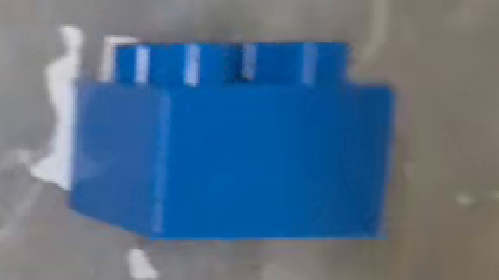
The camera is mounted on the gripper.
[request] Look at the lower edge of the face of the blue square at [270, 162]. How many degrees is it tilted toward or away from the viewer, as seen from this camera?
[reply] away by 6°
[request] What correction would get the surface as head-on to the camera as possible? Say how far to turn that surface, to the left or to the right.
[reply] turn it left by 28°
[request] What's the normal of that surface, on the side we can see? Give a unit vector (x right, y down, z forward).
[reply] [0.45, 0.08, -0.89]
